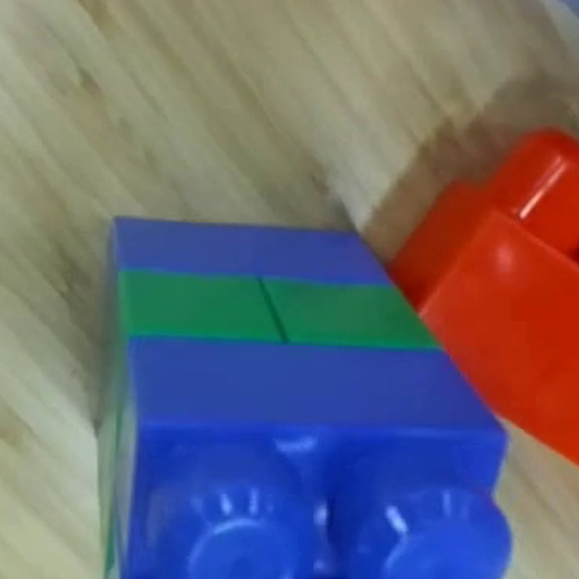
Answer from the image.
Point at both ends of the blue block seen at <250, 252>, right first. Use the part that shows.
<393, 264> and <110, 241>

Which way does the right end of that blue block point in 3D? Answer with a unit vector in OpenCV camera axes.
x=0.99, y=0.09, z=0.12

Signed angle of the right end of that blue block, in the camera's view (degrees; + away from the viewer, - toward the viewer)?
5

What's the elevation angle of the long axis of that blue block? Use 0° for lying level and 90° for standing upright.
4°

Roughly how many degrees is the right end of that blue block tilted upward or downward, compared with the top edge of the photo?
downward by 5°

